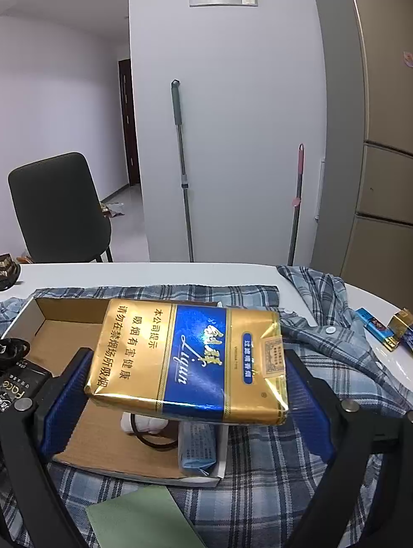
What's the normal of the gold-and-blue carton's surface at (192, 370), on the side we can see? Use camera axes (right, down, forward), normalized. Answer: x=0.06, y=-0.73, z=-0.69
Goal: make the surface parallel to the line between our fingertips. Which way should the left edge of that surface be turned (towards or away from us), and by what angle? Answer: Turn it 1° towards us
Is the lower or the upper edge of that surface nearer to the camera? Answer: The lower edge
